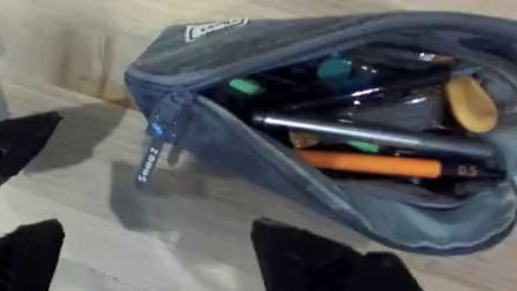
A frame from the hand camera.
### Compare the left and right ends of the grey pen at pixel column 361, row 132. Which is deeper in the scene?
The right end.

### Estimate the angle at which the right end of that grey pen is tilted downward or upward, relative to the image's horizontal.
Downward by 9 deg.

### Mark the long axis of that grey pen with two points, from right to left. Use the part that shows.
column 495, row 153 and column 253, row 115

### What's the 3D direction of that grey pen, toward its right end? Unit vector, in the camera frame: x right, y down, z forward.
[0.97, 0.17, 0.16]

